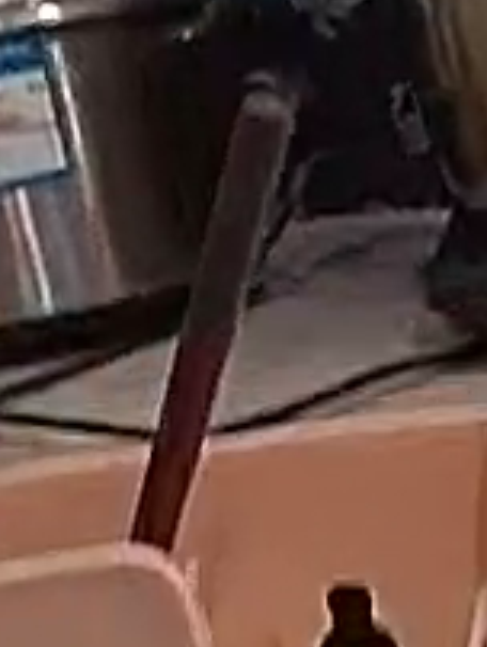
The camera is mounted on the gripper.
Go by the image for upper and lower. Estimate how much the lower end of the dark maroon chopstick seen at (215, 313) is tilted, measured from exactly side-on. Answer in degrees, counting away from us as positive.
18
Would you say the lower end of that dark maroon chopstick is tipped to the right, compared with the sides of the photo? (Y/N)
N
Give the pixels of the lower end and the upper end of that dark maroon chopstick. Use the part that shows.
(148, 550) and (283, 80)
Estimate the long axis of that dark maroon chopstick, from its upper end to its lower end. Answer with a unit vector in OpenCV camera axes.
[-0.26, 0.91, 0.31]
